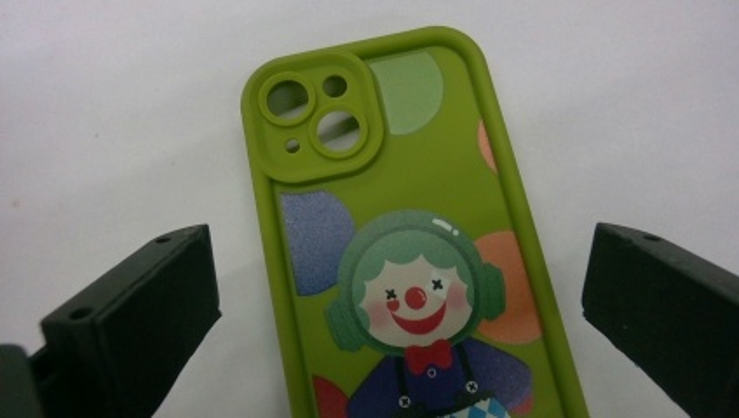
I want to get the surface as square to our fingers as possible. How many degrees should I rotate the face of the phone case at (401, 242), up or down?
turn it down by 28 deg
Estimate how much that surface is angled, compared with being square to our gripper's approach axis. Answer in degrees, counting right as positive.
-2
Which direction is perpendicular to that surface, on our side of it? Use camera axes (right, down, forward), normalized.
[-0.02, -0.17, -0.98]
